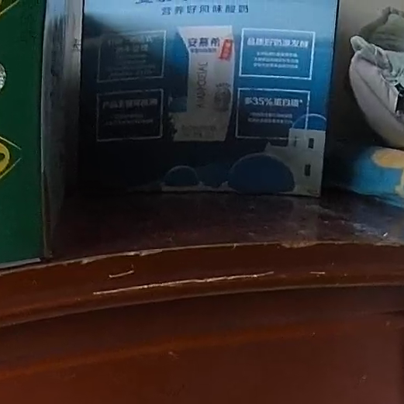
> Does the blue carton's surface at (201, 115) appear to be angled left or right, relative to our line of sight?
Left
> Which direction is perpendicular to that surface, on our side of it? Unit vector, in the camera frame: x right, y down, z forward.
[-0.17, 0.14, -0.98]
